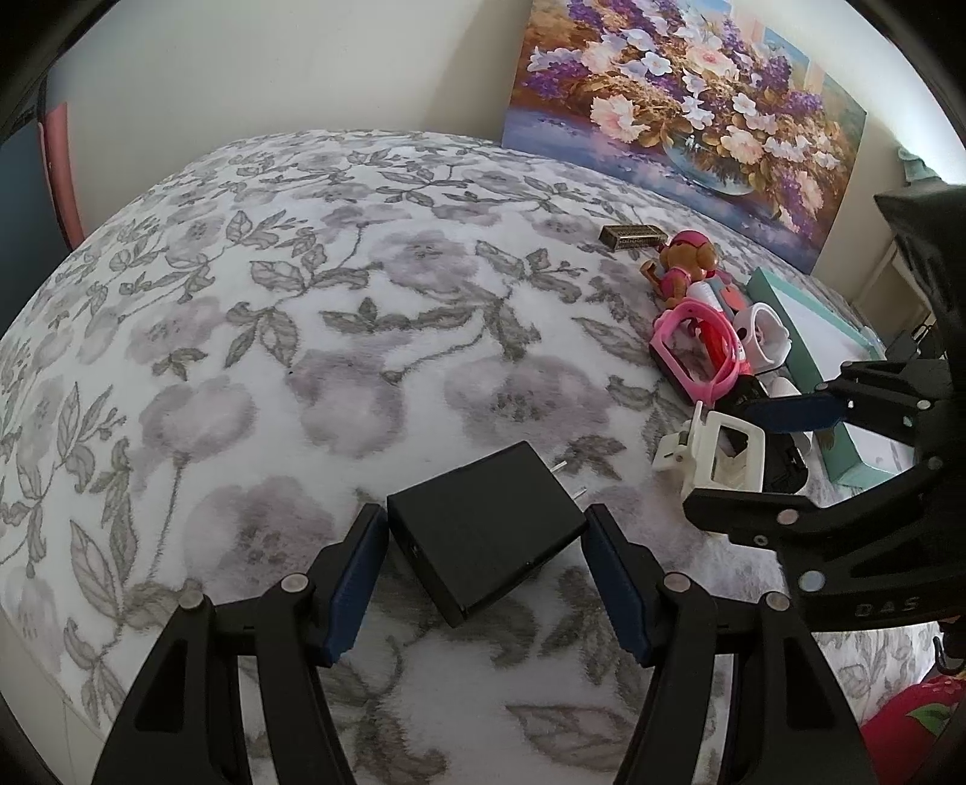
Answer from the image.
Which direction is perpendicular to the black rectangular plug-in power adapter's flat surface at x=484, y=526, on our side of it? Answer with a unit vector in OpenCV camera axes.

x=0.15, y=-0.69, z=-0.71

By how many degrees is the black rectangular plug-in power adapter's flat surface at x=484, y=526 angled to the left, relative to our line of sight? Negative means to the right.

-10

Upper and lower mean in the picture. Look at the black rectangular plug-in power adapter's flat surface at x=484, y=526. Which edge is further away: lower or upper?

Upper

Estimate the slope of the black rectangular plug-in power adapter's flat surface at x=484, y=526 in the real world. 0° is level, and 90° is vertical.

6°

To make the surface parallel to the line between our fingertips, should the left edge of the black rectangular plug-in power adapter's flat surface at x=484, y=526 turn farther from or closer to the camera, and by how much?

Turn it 8° farther from the camera

